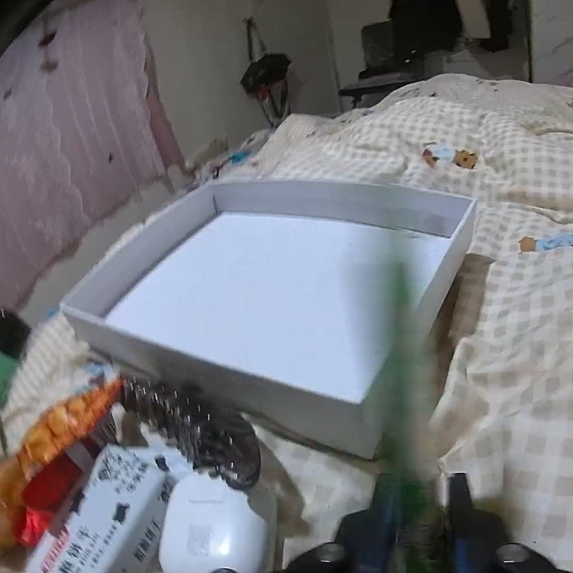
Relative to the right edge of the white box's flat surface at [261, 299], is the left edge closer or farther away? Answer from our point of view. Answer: farther away
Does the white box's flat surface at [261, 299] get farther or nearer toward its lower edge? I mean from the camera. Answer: nearer
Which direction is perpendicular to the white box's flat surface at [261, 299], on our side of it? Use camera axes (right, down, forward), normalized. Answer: (-0.23, -0.80, -0.56)
